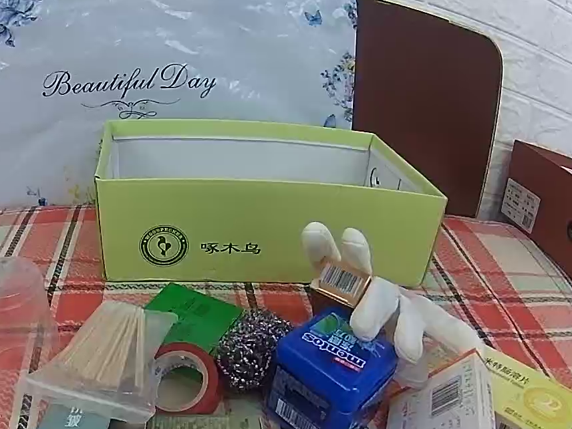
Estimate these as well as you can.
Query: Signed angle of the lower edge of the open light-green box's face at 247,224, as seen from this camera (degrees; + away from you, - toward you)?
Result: 29
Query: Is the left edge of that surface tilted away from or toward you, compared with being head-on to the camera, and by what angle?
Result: 11° toward me
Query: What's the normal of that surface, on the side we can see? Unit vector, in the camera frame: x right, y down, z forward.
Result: (0.24, 0.46, -0.86)
